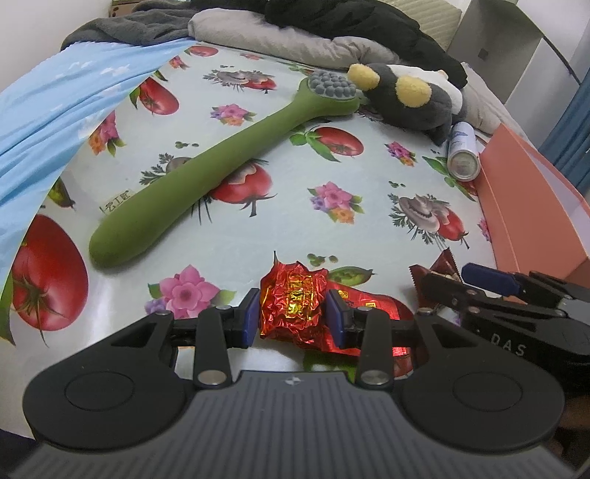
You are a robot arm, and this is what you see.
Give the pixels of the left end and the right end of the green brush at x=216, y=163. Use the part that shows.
x=95, y=265 and x=351, y=79
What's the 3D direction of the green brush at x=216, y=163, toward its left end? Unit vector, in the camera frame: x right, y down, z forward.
(-0.45, 0.63, -0.63)
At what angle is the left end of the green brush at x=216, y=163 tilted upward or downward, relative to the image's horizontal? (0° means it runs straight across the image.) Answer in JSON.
{"direction": "down", "degrees": 36}
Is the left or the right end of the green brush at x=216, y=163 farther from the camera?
right
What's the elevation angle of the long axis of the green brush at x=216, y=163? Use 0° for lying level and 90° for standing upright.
0 degrees
